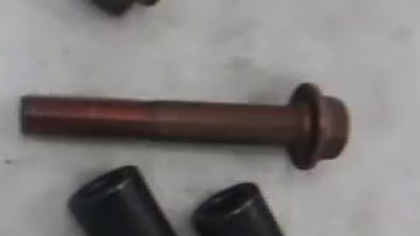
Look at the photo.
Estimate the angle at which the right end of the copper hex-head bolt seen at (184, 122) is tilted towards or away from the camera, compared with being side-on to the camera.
away by 16°
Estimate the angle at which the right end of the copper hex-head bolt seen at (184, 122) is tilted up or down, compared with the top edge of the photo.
down by 3°
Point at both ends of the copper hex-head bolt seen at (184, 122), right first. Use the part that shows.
(349, 130) and (19, 113)
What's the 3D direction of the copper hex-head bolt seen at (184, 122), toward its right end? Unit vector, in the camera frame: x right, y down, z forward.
(0.96, 0.06, 0.29)
